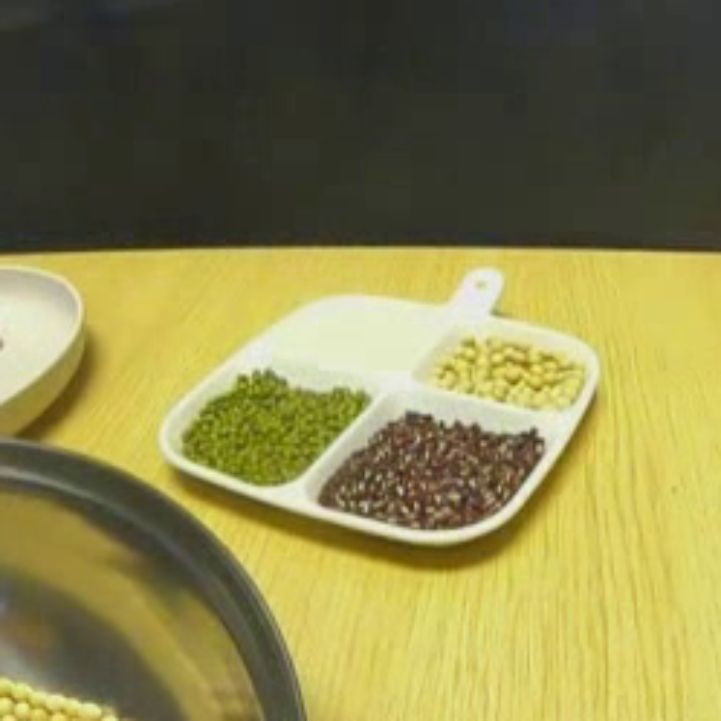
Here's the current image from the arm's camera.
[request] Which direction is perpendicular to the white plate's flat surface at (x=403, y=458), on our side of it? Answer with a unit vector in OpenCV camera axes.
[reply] x=-0.12, y=-0.82, z=-0.56
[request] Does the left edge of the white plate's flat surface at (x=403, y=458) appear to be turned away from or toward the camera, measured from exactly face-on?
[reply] away from the camera
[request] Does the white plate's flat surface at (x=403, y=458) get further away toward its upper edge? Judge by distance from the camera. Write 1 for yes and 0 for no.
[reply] 1
